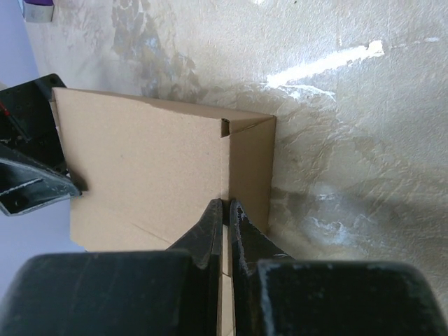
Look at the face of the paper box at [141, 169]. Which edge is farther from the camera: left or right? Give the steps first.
Normal (right, down, forward): x=-0.60, y=0.23, z=-0.76
Result: Left.
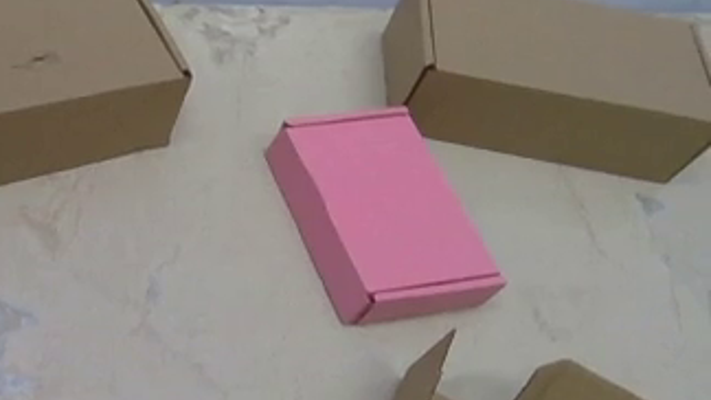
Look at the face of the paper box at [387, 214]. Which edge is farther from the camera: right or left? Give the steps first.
Normal (right, down, forward): x=0.37, y=-0.63, z=-0.69
Result: Right.
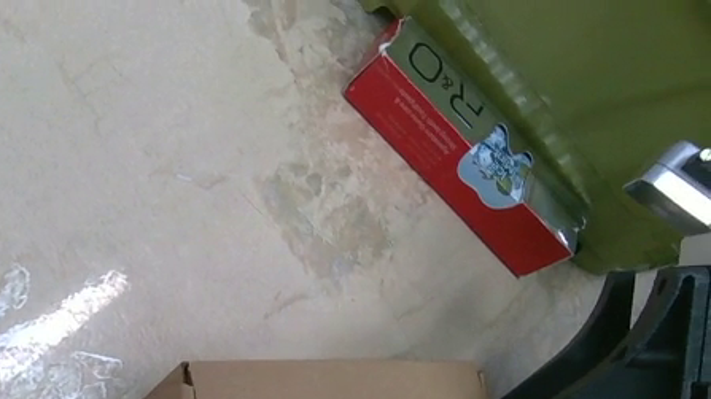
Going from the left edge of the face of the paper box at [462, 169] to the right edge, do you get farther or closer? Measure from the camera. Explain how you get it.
Normal (right, down, forward): x=-0.33, y=0.57, z=-0.75
Result: Closer.
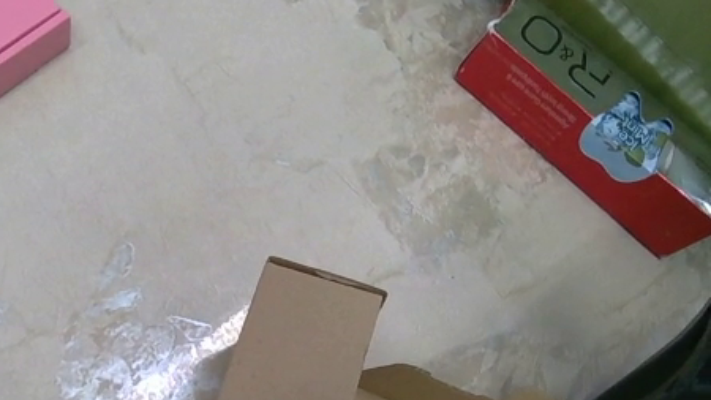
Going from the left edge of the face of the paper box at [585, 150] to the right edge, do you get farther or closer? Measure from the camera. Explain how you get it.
Normal (right, down, forward): x=-0.50, y=0.57, z=-0.66
Result: Closer.
